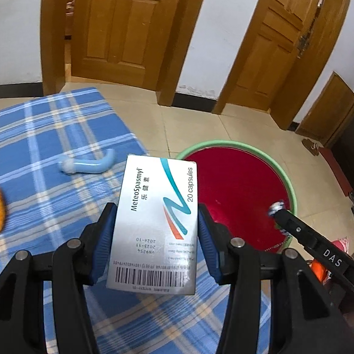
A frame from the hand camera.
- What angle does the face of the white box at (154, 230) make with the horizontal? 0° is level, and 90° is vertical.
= 12 degrees
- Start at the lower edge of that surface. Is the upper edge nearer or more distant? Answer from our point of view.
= More distant
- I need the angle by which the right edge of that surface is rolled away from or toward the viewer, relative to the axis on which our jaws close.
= 3 degrees away
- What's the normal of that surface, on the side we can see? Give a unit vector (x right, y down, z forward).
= [0.16, -0.48, -0.86]
